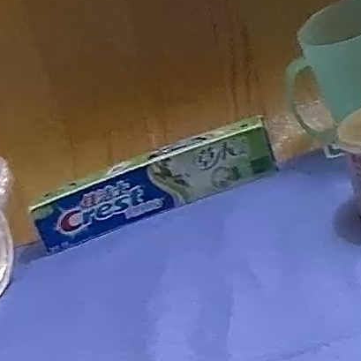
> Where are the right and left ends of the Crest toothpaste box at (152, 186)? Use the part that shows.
(271, 142) and (35, 234)
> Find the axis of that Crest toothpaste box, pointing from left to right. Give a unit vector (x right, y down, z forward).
[0.93, -0.32, -0.17]
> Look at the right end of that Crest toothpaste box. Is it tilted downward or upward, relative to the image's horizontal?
Up.
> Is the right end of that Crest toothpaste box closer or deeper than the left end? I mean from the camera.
Closer.
